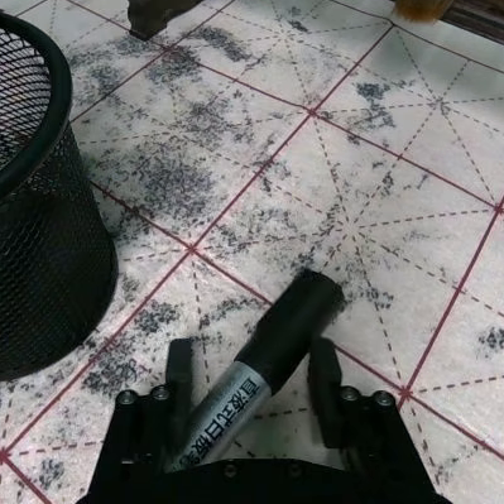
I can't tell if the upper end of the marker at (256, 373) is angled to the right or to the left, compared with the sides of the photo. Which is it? right
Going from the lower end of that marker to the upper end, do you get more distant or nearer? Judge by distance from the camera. more distant
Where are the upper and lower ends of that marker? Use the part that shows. (329, 278) and (175, 477)
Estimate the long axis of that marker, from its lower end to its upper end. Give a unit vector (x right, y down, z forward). [0.60, -0.65, 0.46]
